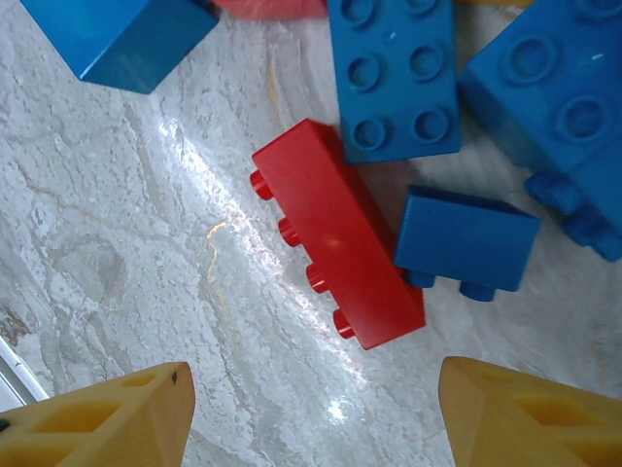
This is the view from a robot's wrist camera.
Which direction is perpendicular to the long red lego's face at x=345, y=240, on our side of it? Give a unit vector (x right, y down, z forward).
[-0.23, 0.21, -0.95]

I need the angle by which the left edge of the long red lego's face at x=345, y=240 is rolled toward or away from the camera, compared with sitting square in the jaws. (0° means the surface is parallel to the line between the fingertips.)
13° away

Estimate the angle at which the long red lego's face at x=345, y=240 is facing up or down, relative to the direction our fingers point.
13° up

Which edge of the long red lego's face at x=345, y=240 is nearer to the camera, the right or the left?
Right

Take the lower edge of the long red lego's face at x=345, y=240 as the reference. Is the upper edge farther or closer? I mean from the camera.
Closer

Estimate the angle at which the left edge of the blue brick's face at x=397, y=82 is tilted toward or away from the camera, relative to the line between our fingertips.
15° away

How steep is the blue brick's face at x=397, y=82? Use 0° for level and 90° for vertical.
2°

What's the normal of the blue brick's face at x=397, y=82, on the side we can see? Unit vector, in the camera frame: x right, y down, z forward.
[-0.26, 0.23, -0.94]

